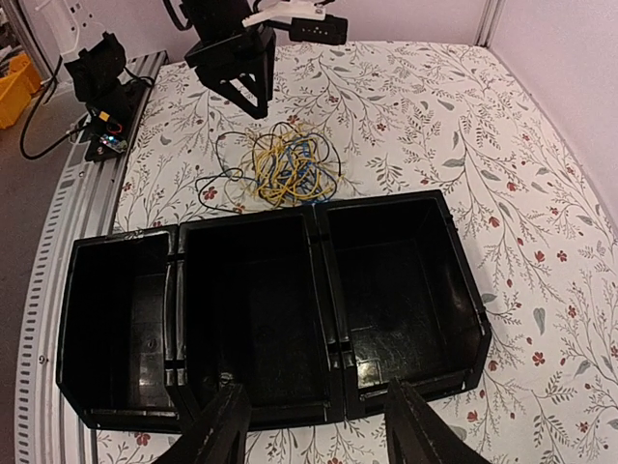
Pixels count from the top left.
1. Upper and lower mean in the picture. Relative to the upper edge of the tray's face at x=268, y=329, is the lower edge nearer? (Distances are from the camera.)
yes
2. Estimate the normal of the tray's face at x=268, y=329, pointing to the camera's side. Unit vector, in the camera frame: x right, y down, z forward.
x=-0.03, y=-0.50, z=-0.87
